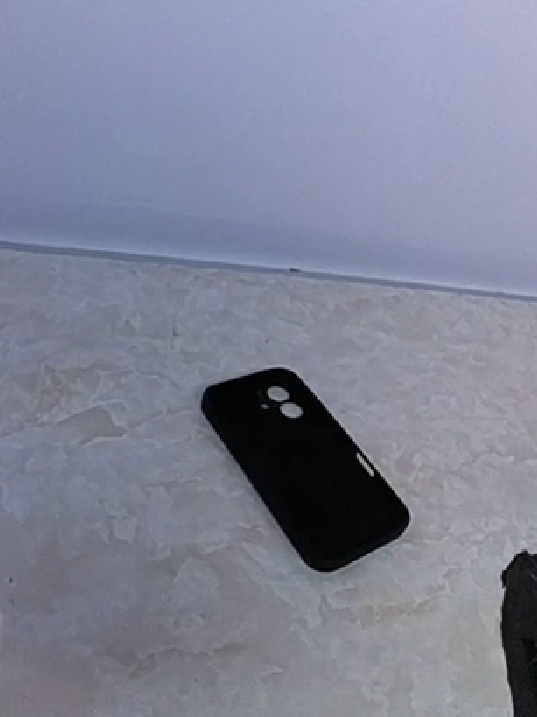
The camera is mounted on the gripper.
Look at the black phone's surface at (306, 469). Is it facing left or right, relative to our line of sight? right
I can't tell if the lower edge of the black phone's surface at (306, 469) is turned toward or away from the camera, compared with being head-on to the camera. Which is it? toward the camera
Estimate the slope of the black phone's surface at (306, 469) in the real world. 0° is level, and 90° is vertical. 3 deg
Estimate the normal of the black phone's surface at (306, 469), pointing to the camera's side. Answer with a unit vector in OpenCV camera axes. (0.18, -0.73, -0.66)
